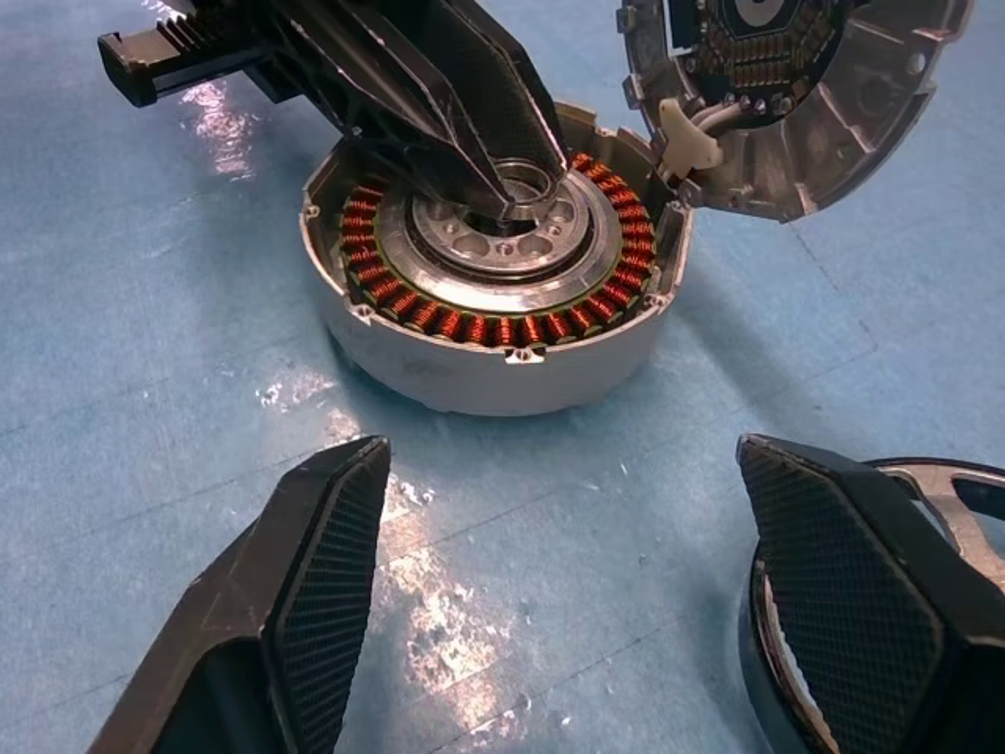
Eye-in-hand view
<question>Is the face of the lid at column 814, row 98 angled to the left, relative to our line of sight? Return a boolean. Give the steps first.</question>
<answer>Normal (right, down, forward): (-0.95, 0.20, -0.24)
Result: true</answer>
